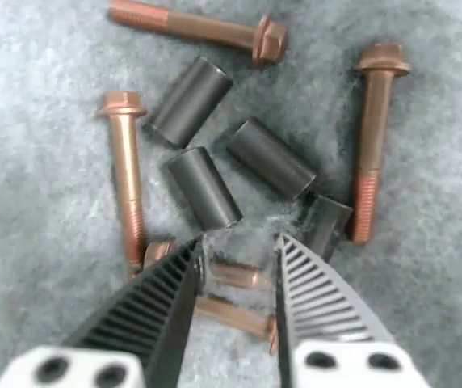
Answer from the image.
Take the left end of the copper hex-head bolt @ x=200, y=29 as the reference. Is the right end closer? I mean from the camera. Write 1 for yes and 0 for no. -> 1
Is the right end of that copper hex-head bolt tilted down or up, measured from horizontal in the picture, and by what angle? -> 11 deg down
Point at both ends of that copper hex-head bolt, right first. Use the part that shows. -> x=286, y=46 and x=109, y=11
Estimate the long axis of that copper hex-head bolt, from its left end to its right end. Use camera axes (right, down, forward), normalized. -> [0.93, 0.29, -0.22]
